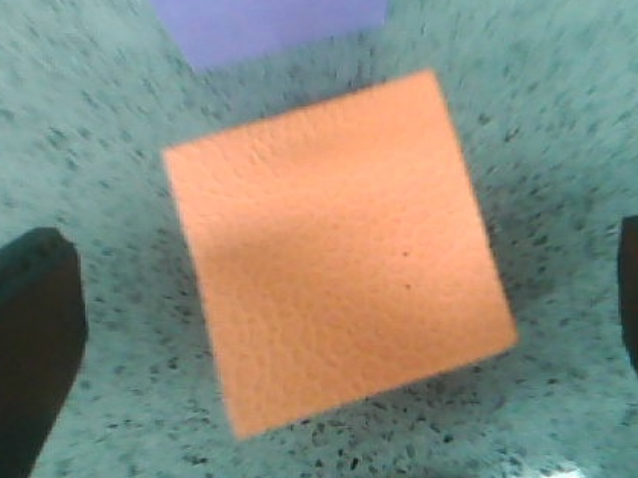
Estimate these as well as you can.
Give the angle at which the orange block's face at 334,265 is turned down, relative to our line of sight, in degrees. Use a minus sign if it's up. -5
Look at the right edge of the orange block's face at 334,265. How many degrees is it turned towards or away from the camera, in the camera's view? towards by 3°
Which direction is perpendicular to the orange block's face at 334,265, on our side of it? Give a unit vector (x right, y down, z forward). x=-0.07, y=-0.12, z=-0.99
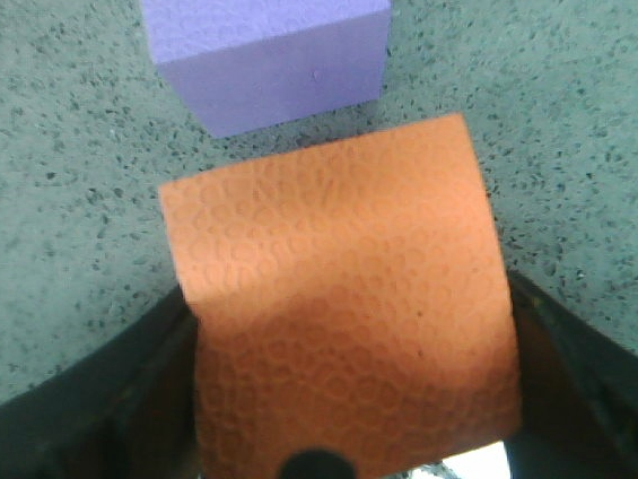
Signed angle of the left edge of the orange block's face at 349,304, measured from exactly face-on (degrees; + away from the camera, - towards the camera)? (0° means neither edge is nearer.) -4
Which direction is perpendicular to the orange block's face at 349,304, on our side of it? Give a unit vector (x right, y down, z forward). x=0.01, y=-0.05, z=-1.00
